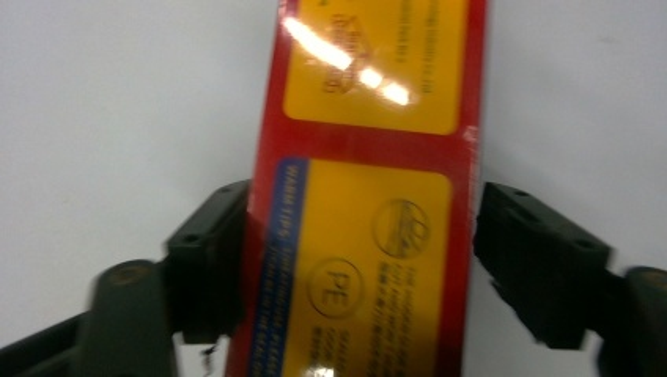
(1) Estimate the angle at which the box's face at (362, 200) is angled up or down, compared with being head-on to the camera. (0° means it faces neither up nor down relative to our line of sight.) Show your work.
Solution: Normal (right, down, forward): x=-0.09, y=-0.08, z=-0.99
Result: Up by 3°.
